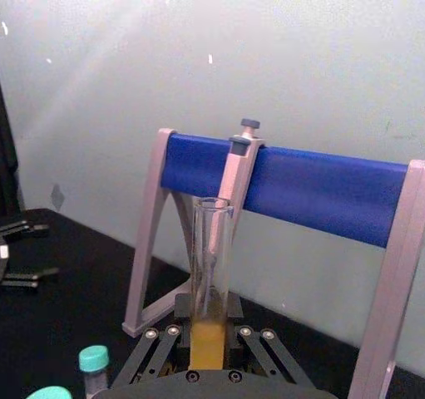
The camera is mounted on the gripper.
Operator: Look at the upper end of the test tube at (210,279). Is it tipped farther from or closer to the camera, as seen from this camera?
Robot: closer
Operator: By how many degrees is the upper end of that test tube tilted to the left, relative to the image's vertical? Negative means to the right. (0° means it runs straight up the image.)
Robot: -2
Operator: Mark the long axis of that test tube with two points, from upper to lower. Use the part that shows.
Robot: (213,198) and (207,369)
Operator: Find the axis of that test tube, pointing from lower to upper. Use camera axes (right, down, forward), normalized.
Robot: (0.03, -0.97, -0.25)
